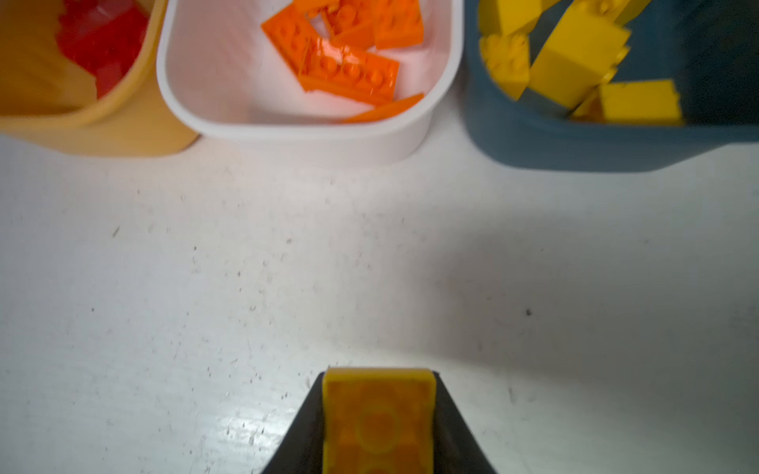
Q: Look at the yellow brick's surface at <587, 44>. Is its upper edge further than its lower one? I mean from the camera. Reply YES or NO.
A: YES
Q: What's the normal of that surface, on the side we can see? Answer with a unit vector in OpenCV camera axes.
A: [-0.10, -0.16, -0.98]
